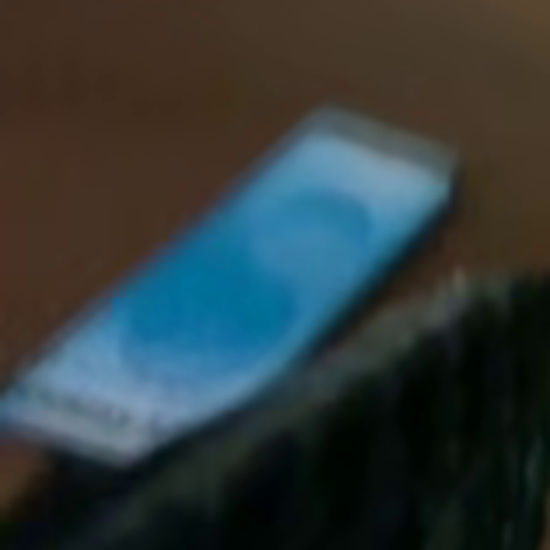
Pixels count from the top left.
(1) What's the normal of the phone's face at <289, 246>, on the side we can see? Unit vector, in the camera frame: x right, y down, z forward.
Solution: [-0.07, -0.62, -0.78]
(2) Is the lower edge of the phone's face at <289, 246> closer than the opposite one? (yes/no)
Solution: Yes
